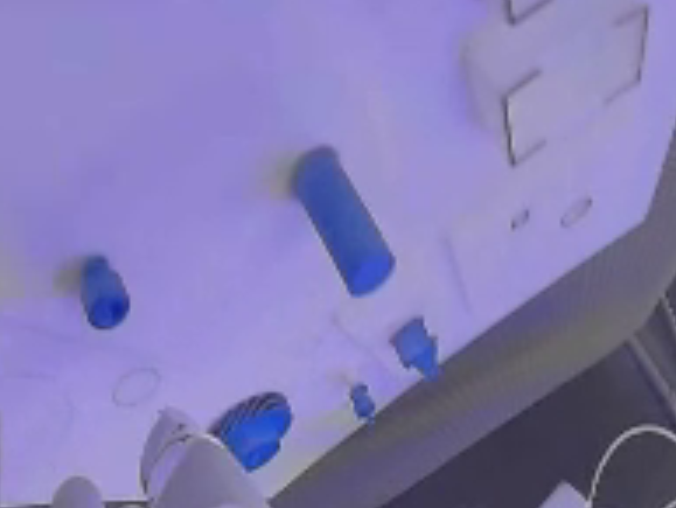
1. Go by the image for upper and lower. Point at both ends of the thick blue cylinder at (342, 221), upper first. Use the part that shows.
(305, 157) and (376, 286)
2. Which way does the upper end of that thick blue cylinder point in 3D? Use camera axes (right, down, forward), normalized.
[-0.43, -0.70, 0.57]
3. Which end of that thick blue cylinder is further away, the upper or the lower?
upper
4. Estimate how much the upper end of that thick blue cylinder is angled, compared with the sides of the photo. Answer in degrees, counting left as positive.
29
